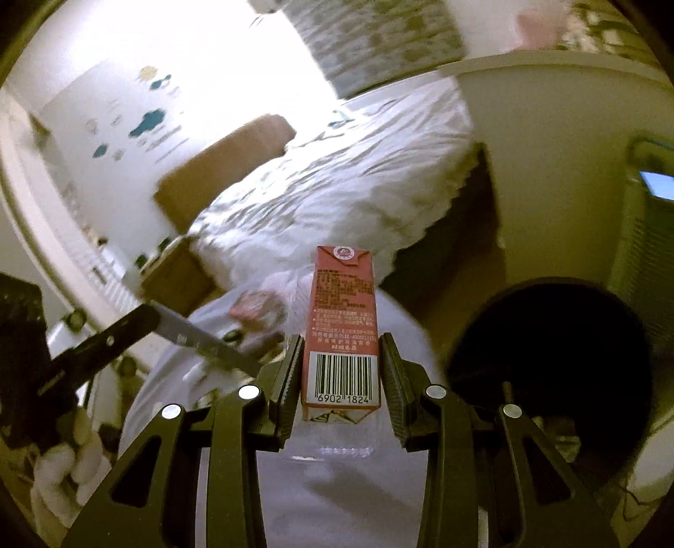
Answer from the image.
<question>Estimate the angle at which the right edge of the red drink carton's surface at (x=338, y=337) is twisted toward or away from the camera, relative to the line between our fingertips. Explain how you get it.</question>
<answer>Normal (right, down, forward): [0.14, -0.64, -0.76]
Line between the fingertips: [1.00, 0.00, 0.00]
Result: away from the camera by 8°</answer>
